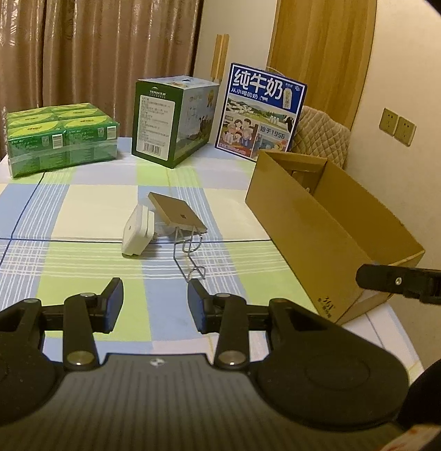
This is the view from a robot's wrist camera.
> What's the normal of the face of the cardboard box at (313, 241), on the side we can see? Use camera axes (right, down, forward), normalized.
x=-0.91, y=0.08, z=-0.40
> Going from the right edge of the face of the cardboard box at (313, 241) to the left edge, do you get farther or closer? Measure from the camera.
Farther
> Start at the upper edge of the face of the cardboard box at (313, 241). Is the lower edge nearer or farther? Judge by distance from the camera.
Farther
